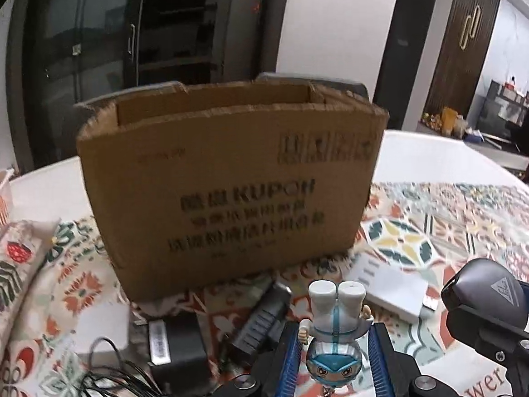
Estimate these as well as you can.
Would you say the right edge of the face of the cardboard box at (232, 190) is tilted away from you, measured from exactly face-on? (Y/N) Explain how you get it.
Normal (right, down, forward): [0.30, 0.50, -0.81]
Result: Y

